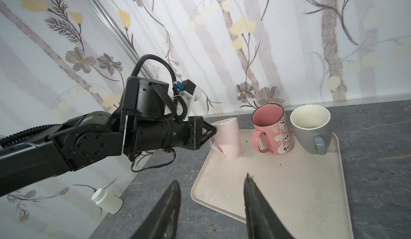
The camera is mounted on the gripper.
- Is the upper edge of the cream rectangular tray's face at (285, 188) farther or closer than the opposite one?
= farther
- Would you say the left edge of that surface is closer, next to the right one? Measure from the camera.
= no
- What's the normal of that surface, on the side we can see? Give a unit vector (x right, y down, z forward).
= (-0.49, -0.72, -0.50)
